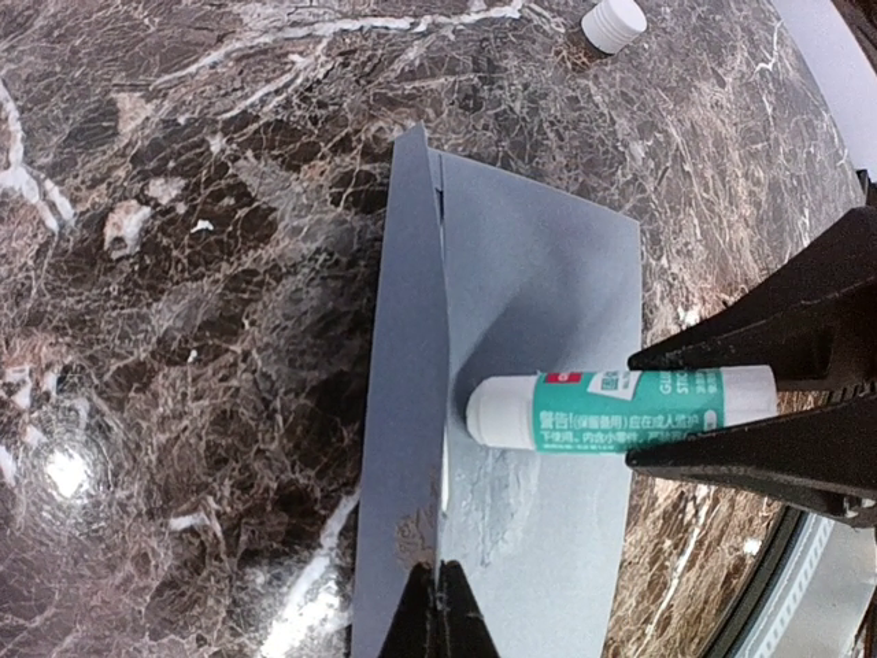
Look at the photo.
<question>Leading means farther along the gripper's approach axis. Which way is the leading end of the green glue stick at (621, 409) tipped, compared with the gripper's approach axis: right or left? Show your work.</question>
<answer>Ends: left (466, 421); right (776, 391)
Axis, right to left (right, down, forward): (-0.87, 0.13, 0.47)
Fingers: (-0.02, -0.40, 0.92)
Result: Left</answer>
